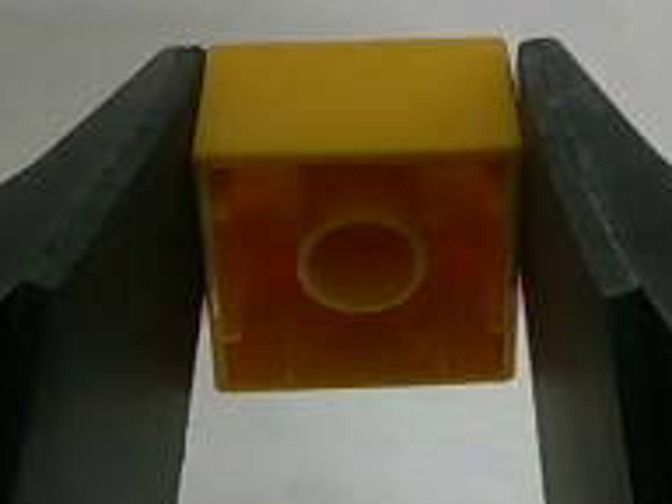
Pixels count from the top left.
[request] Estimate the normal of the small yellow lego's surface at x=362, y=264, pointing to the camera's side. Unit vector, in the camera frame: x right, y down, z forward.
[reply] x=-0.01, y=0.60, z=-0.80
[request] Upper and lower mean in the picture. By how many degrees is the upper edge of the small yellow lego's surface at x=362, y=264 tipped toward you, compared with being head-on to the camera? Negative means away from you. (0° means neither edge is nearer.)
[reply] 37
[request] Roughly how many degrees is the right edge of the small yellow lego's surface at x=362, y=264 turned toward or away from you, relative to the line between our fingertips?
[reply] Away by 3°.
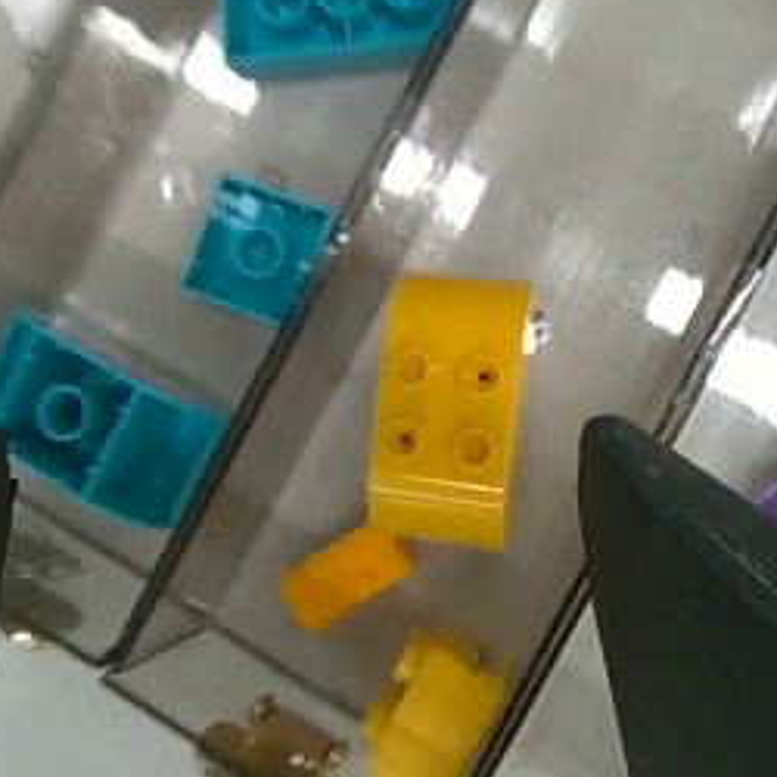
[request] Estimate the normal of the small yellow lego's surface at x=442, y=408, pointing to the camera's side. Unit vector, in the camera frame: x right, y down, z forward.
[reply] x=-0.17, y=-0.04, z=-0.98
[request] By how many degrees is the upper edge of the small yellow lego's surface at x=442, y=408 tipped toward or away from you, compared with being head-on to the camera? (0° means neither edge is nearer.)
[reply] Away by 2°.
